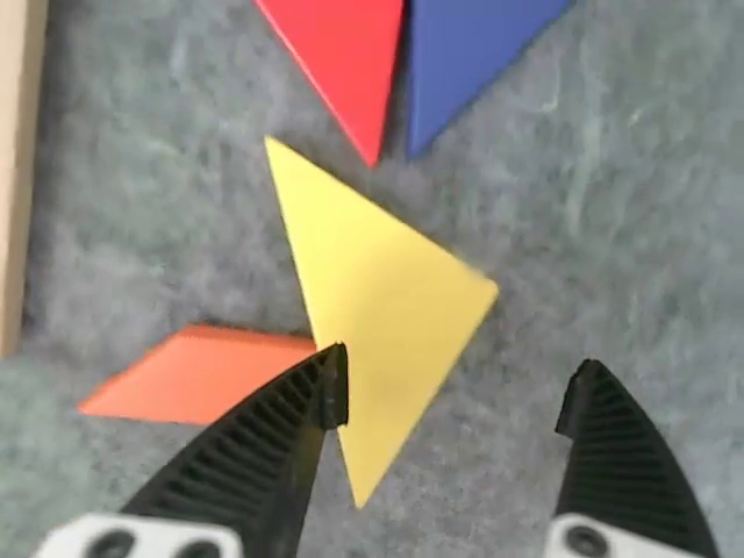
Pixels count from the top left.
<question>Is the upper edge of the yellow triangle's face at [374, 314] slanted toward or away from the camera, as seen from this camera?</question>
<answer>Toward the camera.</answer>
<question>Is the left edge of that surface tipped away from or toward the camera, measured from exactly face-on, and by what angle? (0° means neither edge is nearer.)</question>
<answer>Toward the camera by 5°.</answer>
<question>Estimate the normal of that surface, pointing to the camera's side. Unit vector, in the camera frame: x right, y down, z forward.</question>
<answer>(0.08, 0.26, -0.96)</answer>
